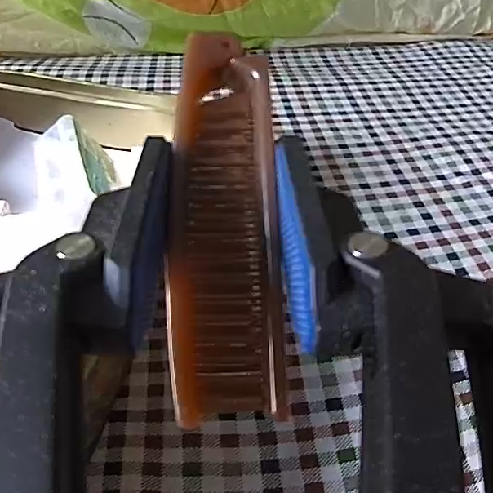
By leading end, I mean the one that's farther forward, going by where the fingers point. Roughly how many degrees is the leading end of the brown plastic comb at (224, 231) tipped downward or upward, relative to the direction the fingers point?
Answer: Up by 42°.
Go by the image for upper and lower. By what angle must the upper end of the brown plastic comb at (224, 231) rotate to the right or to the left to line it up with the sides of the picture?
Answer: Turn it right by 1°.
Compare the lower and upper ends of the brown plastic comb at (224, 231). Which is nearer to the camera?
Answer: Lower.
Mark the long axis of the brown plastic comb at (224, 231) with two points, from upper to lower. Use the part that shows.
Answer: (221, 32) and (227, 427)
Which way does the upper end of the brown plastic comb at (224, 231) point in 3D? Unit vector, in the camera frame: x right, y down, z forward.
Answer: (-0.03, -0.99, 0.13)
